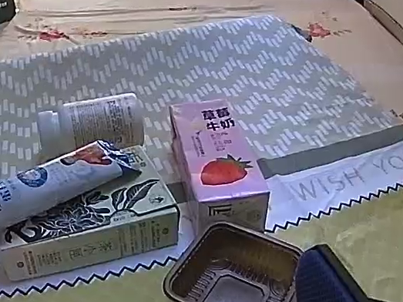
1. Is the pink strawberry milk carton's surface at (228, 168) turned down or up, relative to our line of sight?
Up.
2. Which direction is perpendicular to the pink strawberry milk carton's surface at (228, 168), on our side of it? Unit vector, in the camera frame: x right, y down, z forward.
(-0.01, -0.81, -0.59)
